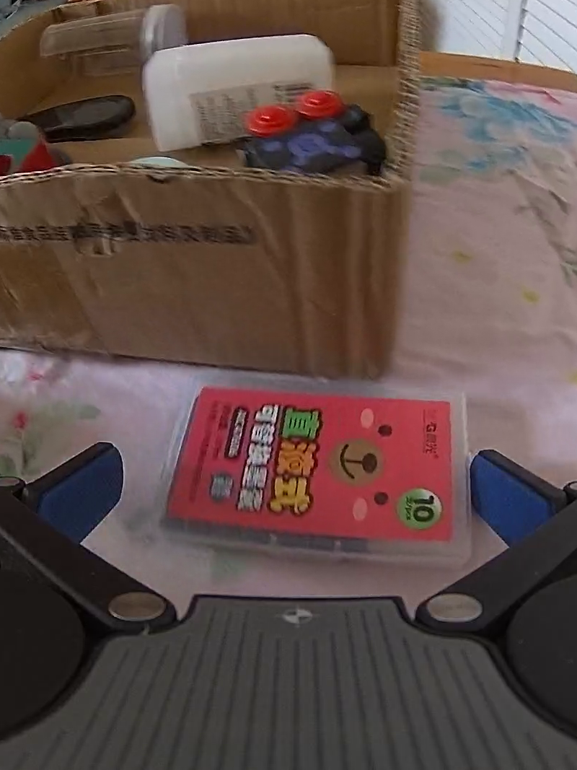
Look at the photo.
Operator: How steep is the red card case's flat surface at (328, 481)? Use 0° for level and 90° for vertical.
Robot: 2°
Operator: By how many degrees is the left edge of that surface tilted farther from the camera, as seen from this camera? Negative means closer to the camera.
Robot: 0
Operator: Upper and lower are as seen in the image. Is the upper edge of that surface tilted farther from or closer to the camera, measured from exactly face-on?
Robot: Farther
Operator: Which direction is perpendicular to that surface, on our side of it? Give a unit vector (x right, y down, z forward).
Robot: x=-0.06, y=-0.55, z=-0.83
